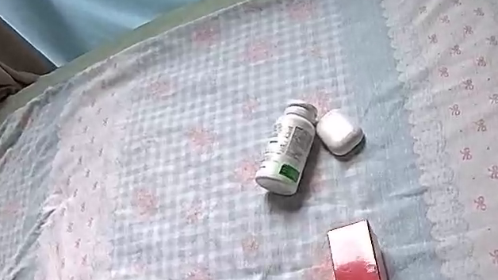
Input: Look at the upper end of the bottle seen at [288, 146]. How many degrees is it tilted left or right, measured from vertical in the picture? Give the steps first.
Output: Ends: upper [305, 101]; lower [271, 192]
Result: Right by 20°.
